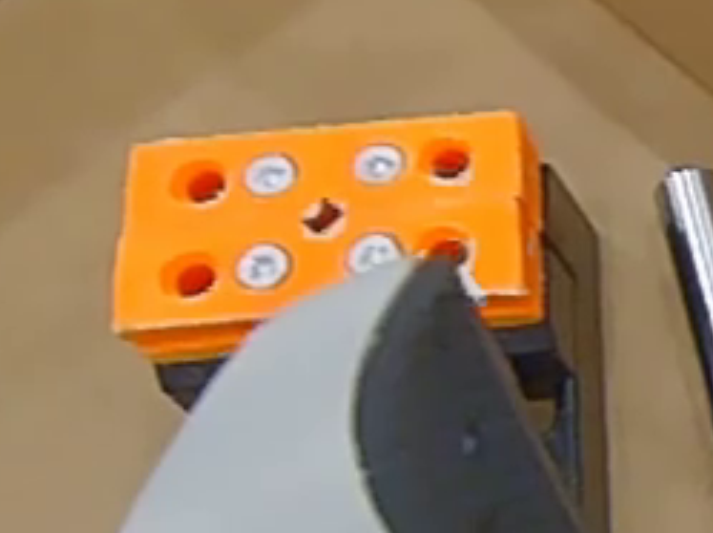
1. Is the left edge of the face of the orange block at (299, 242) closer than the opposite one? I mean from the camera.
no
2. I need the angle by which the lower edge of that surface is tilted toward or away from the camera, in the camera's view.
27 degrees toward the camera
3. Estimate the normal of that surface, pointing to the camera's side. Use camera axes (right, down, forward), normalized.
x=-0.32, y=-0.41, z=-0.85
